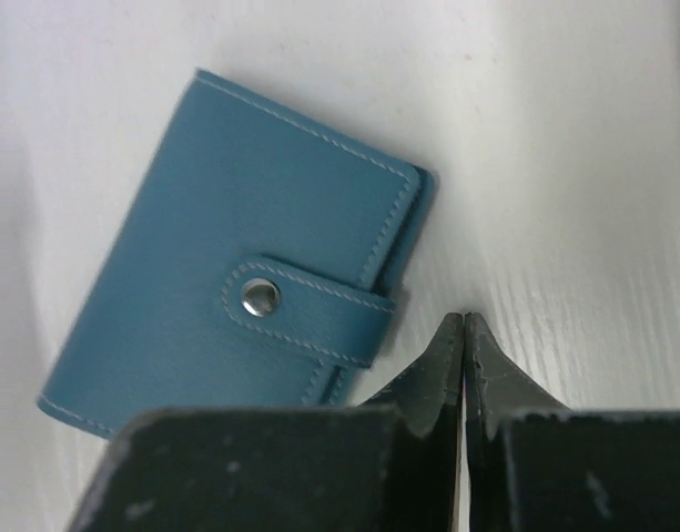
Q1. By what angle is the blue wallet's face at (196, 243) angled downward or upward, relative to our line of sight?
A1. 4° up

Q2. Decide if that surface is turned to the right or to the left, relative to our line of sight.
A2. left

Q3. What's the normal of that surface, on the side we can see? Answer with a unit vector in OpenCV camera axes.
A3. x=-0.24, y=-0.01, z=-0.97

